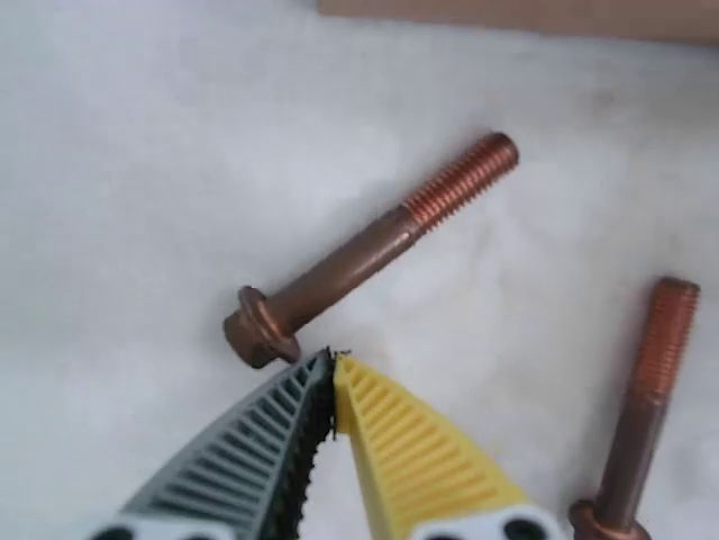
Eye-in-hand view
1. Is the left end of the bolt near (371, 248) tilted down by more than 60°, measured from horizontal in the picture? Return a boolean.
false
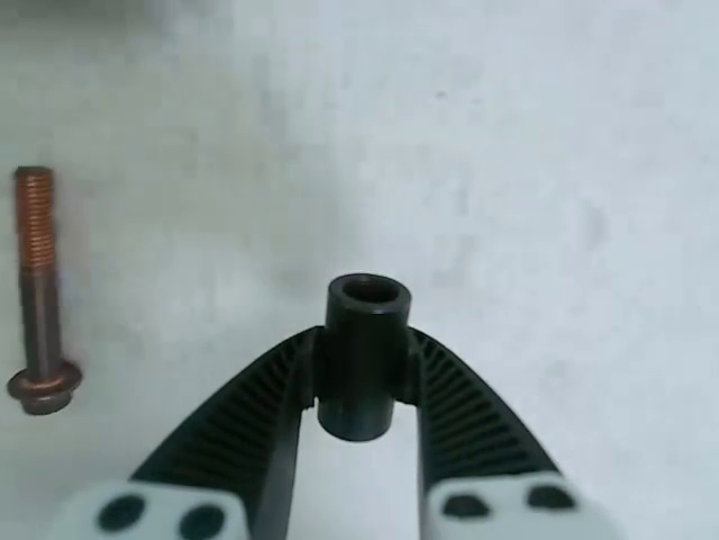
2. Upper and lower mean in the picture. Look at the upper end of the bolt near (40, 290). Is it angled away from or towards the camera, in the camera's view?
towards the camera
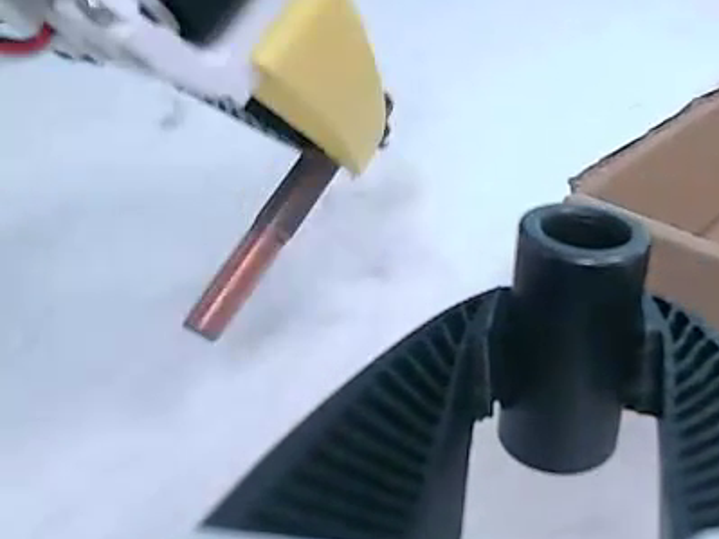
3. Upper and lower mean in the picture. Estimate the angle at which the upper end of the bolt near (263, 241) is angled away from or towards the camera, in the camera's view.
away from the camera by 13°
